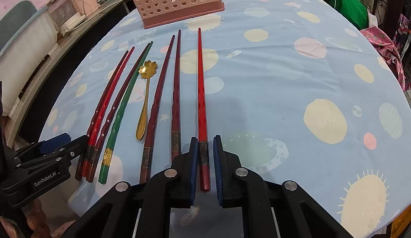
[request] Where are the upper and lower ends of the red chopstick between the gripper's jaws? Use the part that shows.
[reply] (199, 27) and (205, 191)
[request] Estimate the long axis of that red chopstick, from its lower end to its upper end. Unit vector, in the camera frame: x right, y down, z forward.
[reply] [-0.04, -0.84, 0.54]
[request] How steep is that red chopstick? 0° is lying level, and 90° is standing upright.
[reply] 1 deg
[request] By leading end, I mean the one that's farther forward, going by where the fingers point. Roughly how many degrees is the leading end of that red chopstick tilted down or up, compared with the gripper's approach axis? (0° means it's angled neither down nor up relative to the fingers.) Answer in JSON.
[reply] {"direction": "up", "degrees": 37}
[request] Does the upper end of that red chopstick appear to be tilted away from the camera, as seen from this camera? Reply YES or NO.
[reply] YES
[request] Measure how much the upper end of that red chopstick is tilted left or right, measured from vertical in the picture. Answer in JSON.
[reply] {"direction": "left", "degrees": 2}
